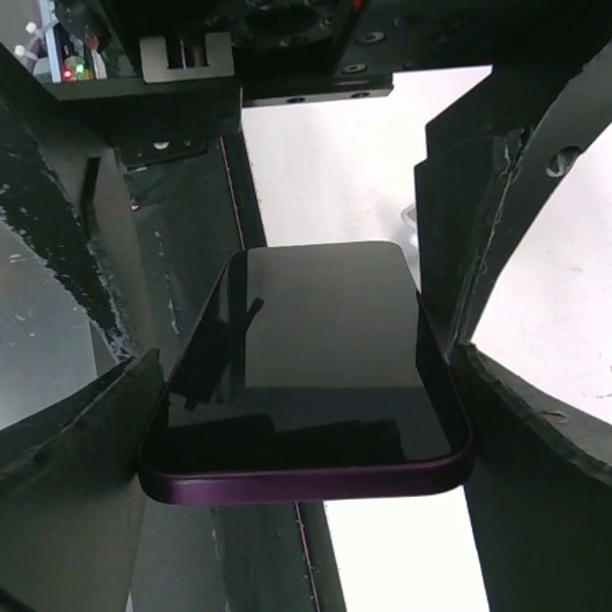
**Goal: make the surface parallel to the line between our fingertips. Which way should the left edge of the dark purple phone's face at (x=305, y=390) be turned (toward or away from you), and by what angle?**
Turn it toward me by 2°

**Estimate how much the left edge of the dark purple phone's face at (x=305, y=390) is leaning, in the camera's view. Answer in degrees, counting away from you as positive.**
5

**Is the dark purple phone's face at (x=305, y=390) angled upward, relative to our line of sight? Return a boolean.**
True

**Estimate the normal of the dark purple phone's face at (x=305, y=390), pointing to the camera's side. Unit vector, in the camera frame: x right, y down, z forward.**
[-0.05, -0.89, -0.45]

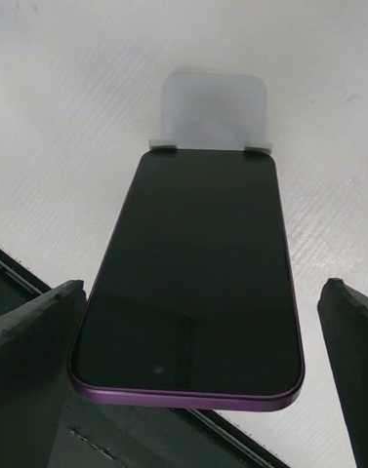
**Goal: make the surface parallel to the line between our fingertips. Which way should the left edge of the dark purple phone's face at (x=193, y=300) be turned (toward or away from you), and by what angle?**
Turn it away from me by 1°

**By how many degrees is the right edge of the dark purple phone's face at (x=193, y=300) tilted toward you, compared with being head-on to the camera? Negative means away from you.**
1

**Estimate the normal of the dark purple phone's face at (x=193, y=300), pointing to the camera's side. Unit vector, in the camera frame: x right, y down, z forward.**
[-0.02, -0.79, -0.61]

